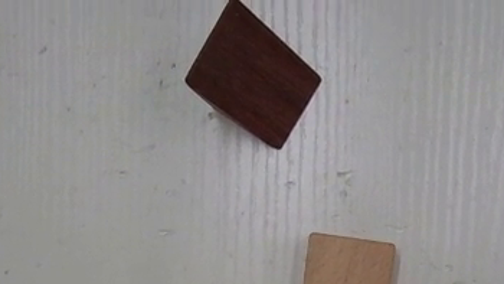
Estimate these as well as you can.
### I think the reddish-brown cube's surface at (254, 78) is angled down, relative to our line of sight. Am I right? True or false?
true

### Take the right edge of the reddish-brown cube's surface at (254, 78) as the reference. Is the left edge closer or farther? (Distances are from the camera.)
closer

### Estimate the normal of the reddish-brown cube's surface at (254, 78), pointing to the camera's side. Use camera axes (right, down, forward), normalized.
(0.43, 0.22, -0.87)

